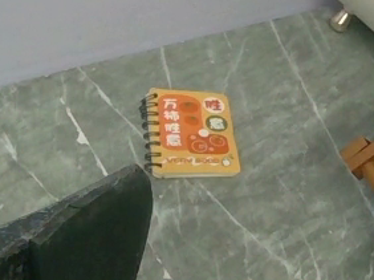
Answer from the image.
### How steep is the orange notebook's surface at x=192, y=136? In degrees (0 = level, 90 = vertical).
3 degrees.

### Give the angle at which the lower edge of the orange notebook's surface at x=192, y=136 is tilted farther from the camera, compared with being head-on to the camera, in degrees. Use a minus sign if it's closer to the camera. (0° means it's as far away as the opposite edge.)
-41

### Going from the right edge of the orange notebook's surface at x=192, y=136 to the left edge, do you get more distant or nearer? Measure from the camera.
Nearer.

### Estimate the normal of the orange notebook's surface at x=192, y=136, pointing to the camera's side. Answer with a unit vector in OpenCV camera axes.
x=0.16, y=-0.64, z=-0.75

